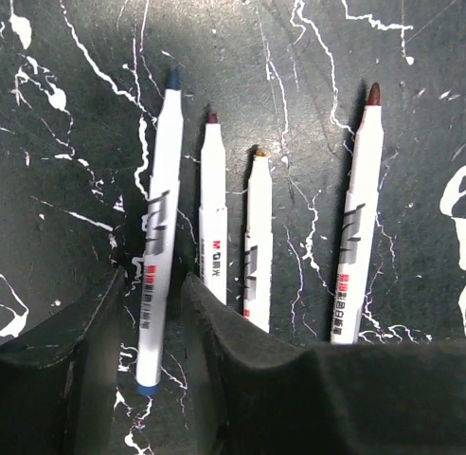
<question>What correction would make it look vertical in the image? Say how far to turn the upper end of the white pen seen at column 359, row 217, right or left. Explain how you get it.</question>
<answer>Ends: upper column 376, row 82; lower column 342, row 345
Result: Turn it left by 8°.</answer>
